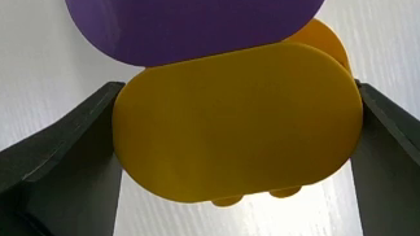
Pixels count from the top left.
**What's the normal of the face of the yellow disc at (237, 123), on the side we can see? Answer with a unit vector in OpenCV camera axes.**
x=-0.13, y=0.42, z=-0.90

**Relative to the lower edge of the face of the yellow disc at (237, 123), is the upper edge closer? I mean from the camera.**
yep

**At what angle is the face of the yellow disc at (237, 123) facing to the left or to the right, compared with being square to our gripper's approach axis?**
5° to the left

